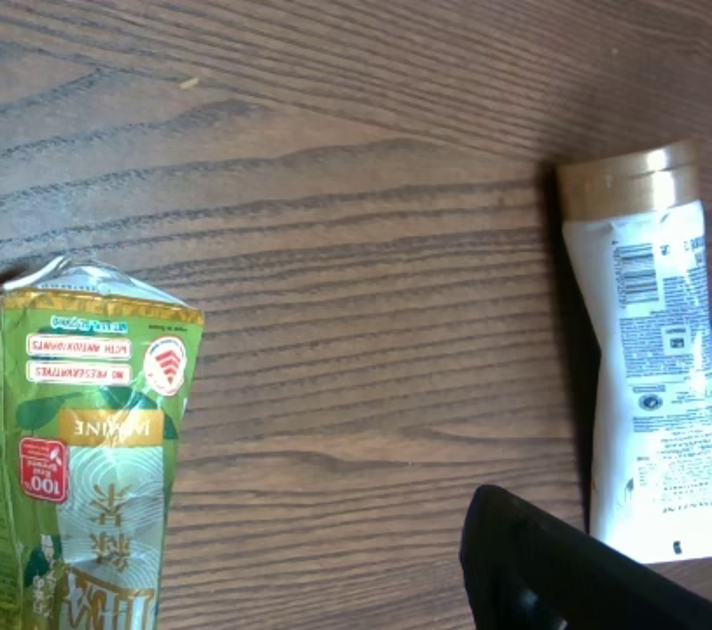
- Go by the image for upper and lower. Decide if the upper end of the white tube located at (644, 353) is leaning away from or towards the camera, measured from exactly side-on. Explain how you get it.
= Ends: upper (636, 151); lower (654, 564)
Axis, lower to upper (right, down, forward): x=-0.15, y=-0.95, z=-0.29
Result: towards
